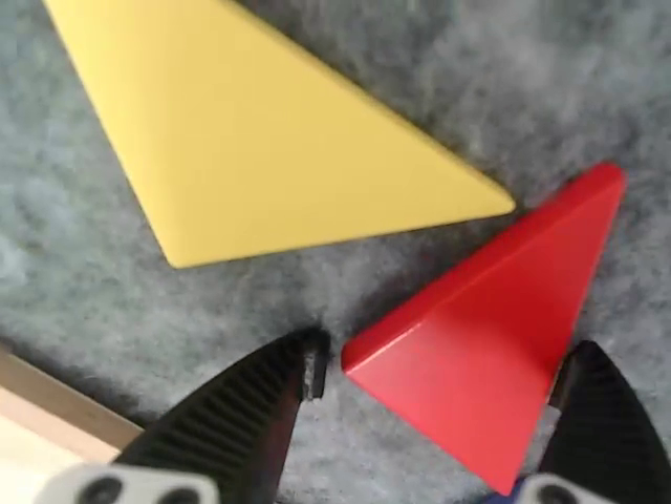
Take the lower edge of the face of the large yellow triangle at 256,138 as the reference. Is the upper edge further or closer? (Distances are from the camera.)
closer
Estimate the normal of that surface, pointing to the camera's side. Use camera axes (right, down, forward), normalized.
(0.01, 0.51, -0.86)
